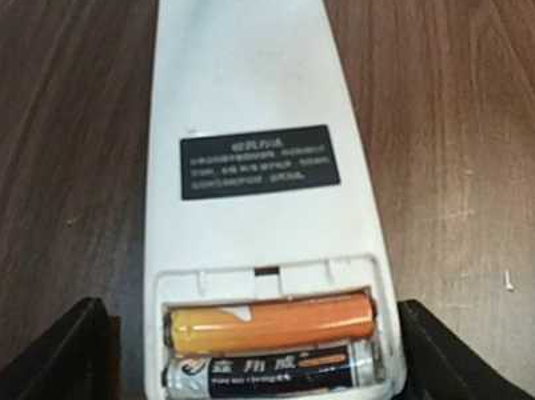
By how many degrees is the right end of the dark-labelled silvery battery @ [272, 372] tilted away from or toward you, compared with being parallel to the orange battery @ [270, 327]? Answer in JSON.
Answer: {"direction": "toward", "degrees": 5}
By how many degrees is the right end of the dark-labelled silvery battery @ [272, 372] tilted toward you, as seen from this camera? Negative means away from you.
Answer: 3
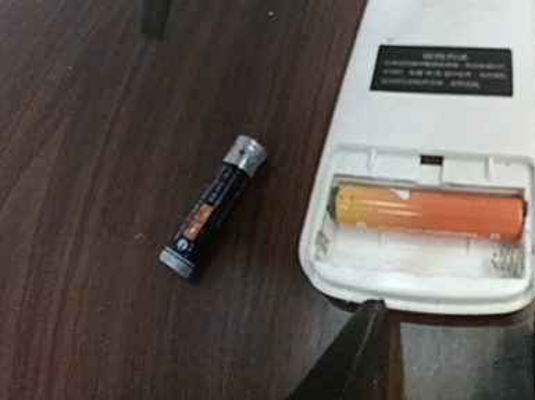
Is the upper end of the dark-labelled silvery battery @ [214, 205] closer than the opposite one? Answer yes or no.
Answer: no
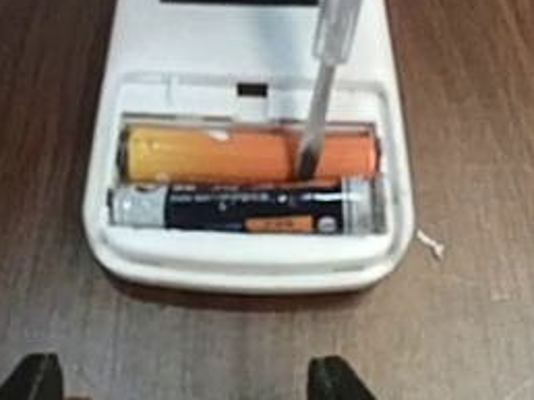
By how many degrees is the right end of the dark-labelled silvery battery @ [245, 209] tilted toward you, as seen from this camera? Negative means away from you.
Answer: -3
